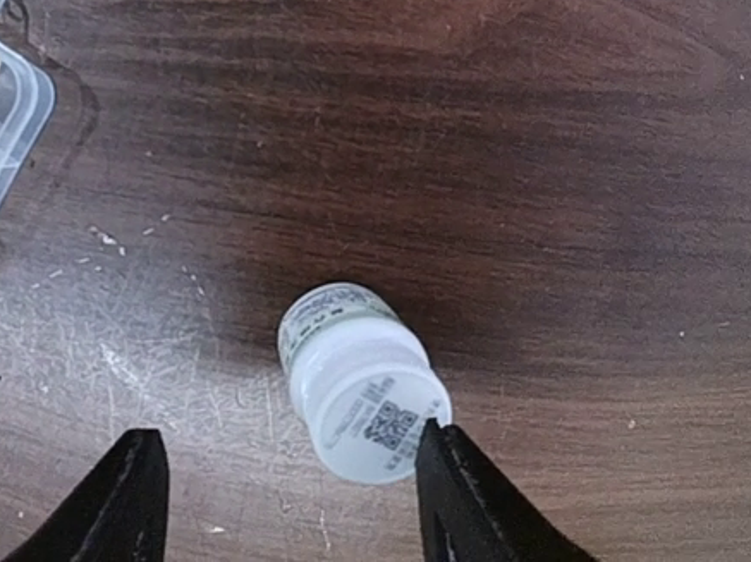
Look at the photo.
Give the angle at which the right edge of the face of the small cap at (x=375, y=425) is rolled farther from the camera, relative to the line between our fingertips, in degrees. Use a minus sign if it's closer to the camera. 2
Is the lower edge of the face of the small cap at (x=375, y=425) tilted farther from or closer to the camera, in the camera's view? farther
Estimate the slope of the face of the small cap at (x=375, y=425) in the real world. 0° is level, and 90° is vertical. 6 degrees
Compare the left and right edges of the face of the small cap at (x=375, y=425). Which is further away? right
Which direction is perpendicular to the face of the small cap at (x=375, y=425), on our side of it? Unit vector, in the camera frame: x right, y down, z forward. x=0.19, y=0.16, z=-0.97
